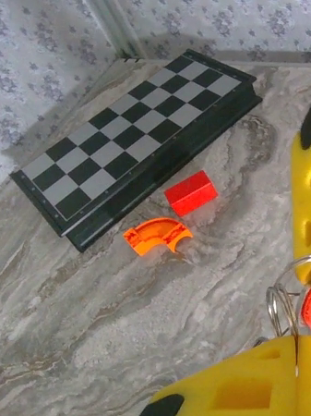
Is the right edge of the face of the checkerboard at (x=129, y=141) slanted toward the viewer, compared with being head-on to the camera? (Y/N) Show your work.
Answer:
Normal (right, down, forward): (-0.44, -0.57, -0.69)
Result: Y
